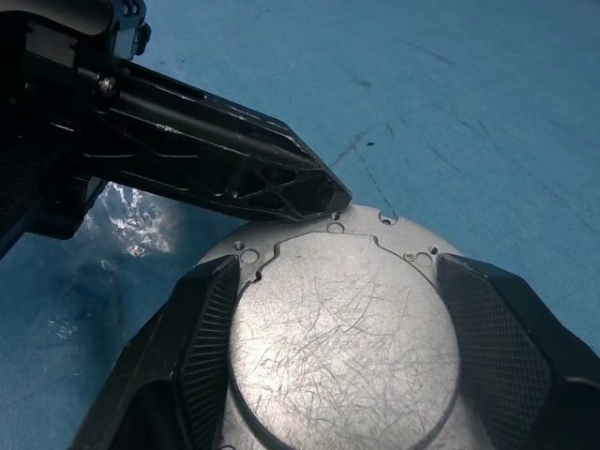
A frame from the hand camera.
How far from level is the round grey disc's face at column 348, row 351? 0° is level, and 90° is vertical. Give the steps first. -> Normal (right, down, forward): x=0.03, y=-0.60, z=-0.80
Up: x=0.11, y=-0.56, z=-0.82
Result: 5 degrees.
